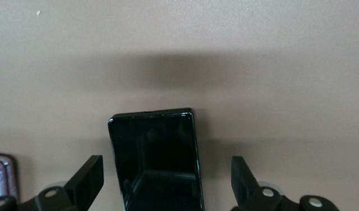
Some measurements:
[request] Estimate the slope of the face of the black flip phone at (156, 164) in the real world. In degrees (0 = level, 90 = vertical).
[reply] 1 degree
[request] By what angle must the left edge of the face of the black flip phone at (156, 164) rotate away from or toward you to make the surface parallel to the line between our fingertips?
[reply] Turn it toward me by 5 degrees
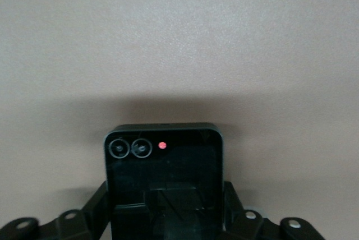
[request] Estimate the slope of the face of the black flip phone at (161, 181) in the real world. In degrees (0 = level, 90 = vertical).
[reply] 3 degrees
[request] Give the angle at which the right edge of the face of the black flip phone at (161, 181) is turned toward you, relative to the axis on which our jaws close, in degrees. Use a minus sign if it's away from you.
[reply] 0
